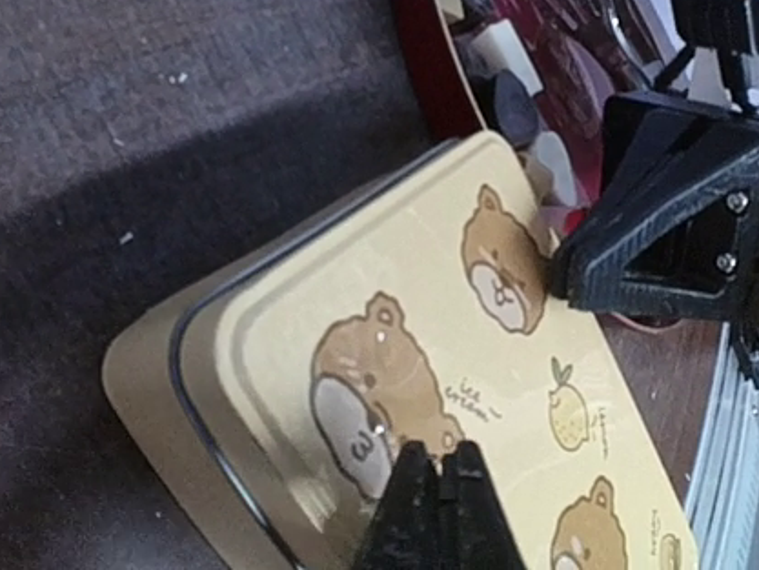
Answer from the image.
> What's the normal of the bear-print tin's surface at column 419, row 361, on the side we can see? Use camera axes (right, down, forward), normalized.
[0.70, -0.19, -0.69]
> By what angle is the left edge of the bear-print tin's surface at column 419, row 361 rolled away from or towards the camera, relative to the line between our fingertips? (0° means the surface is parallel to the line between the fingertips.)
towards the camera by 49 degrees
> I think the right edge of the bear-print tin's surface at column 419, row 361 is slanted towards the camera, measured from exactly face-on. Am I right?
no
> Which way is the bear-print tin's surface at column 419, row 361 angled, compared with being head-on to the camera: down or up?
up
